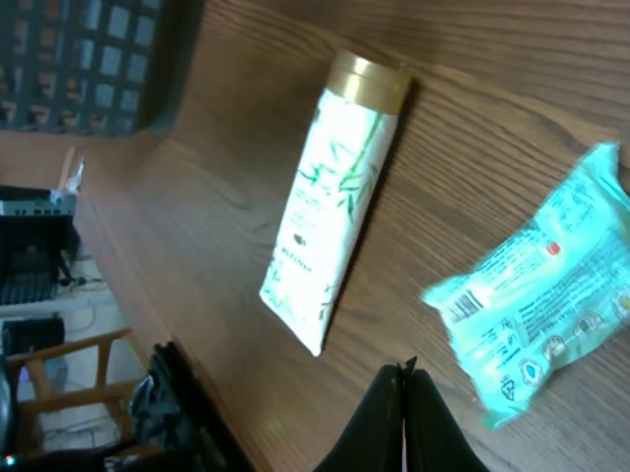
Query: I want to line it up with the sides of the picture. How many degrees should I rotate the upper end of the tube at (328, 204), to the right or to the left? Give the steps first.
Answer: Ends: upper (376, 59); lower (281, 347)
Result: turn it left by 18 deg
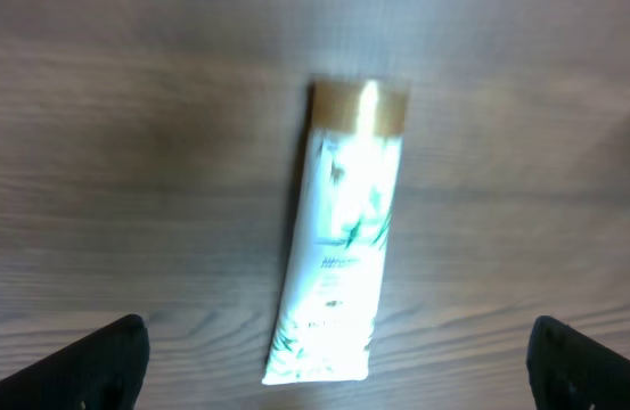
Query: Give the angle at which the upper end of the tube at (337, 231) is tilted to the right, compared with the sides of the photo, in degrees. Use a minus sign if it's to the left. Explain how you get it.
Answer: Ends: upper (356, 77); lower (317, 392)
Result: 7
